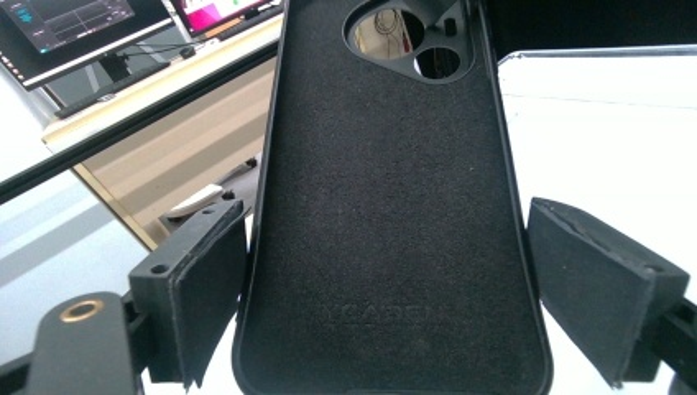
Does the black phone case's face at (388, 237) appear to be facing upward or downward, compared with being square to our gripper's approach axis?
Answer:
Up.
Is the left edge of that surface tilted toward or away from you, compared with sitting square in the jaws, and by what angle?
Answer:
3 degrees away.
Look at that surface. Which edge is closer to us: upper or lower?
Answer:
Lower.
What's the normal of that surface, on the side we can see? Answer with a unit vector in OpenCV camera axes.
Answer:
(-0.05, -0.41, -0.91)
